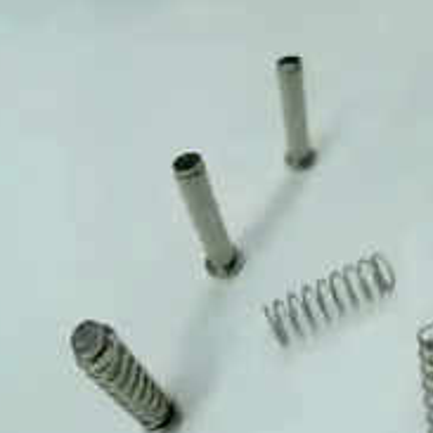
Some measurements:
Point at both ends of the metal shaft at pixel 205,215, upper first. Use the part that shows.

183,154 and 230,275

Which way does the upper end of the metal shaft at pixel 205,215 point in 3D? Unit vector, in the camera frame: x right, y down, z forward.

(-0.26, -0.67, -0.69)

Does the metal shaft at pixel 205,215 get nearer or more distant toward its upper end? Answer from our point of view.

nearer

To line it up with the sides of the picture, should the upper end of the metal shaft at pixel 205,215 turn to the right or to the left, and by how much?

turn it right by 21°

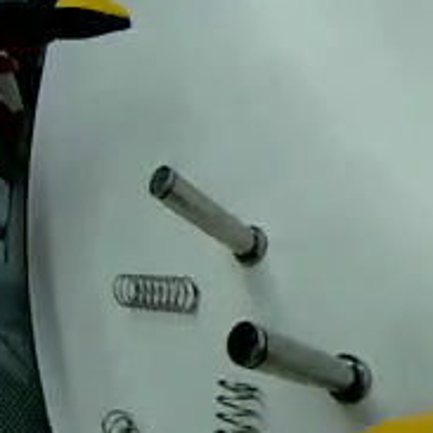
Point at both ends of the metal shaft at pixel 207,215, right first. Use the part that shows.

263,254 and 152,174

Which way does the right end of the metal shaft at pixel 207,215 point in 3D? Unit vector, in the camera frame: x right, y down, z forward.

(0.62, 0.41, 0.67)

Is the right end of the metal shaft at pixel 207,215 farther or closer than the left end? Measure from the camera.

farther

